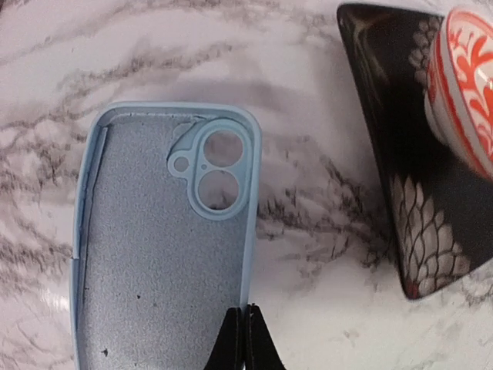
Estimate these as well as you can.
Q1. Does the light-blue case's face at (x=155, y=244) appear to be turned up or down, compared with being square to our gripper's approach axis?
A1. Up

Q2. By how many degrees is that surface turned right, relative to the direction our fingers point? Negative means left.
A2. -1

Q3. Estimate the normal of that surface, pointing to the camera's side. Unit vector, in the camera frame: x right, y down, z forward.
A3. [0.01, -0.16, -0.99]

